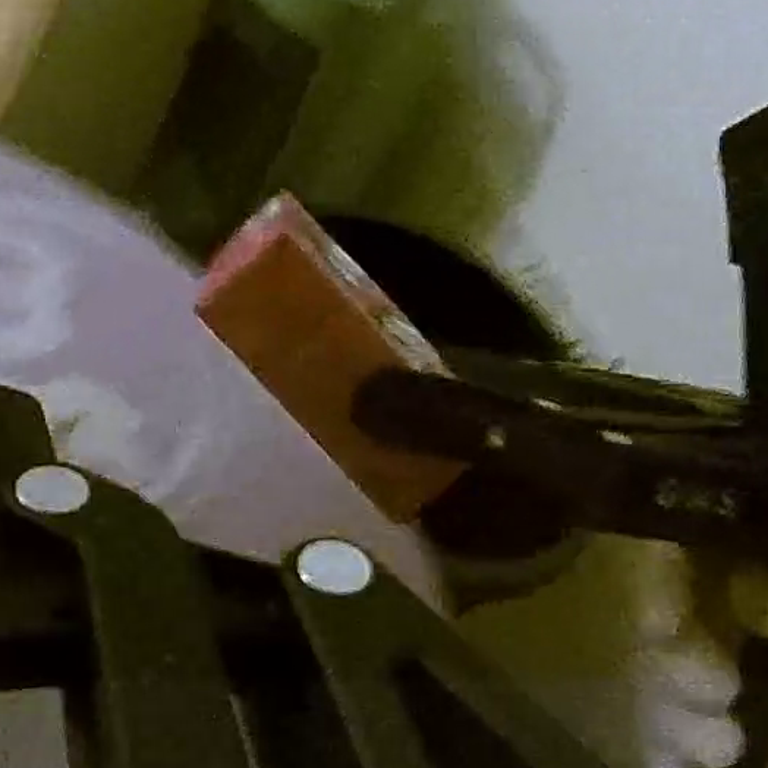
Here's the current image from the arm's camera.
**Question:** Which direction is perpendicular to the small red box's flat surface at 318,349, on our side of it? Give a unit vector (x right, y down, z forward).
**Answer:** x=0.07, y=0.36, z=-0.93

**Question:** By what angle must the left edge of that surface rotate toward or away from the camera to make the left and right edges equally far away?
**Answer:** 0 deg

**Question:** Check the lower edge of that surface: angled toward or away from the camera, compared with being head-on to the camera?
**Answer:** Away from the camera

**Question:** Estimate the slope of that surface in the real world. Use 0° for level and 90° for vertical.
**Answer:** 68 deg

